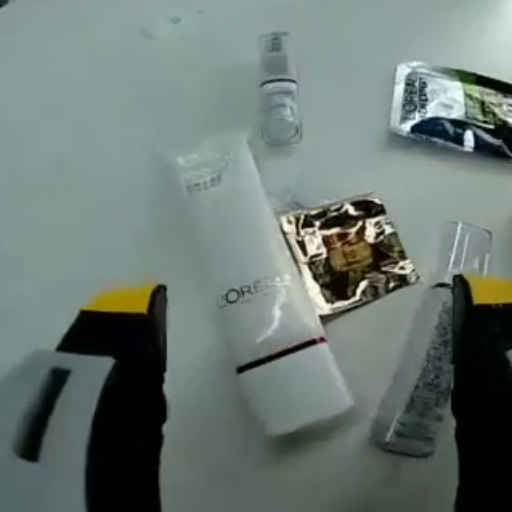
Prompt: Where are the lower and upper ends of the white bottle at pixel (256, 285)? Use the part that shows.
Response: (311, 425) and (214, 138)

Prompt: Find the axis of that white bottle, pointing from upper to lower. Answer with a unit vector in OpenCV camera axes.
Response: x=0.26, y=0.82, z=-0.51

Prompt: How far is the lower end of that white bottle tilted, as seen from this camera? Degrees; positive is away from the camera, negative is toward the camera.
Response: -32

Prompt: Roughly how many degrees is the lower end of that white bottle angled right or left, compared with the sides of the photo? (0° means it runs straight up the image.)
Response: Right by 19°.

